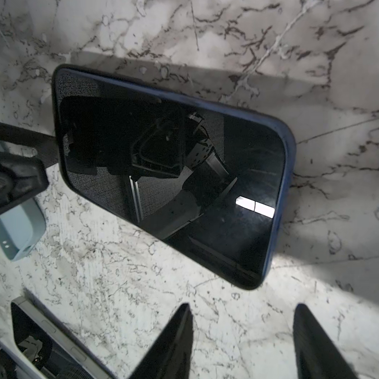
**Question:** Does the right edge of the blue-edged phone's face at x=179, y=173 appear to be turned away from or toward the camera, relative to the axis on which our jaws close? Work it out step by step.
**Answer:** Normal (right, down, forward): [-0.63, 0.28, -0.73]
Line between the fingertips: [0.98, 0.00, -0.21]
Result: Toward

